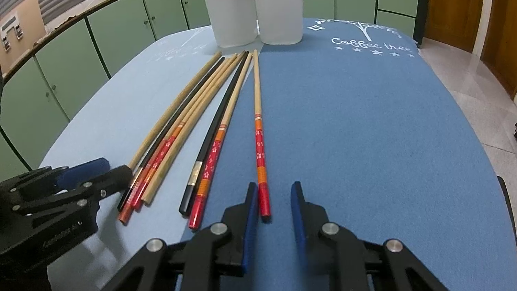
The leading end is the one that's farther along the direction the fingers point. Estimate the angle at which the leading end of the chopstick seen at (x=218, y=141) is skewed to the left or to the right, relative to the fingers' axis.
4 degrees to the right
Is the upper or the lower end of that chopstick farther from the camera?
the upper end
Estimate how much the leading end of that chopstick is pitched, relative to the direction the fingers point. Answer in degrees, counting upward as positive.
31
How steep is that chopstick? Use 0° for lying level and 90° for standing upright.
1 degree
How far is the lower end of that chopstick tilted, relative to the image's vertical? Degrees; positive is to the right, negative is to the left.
-18
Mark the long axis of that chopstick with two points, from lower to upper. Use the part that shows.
(x=192, y=230) and (x=251, y=54)
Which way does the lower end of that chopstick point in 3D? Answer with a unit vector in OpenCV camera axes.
[-0.12, 0.74, -0.66]
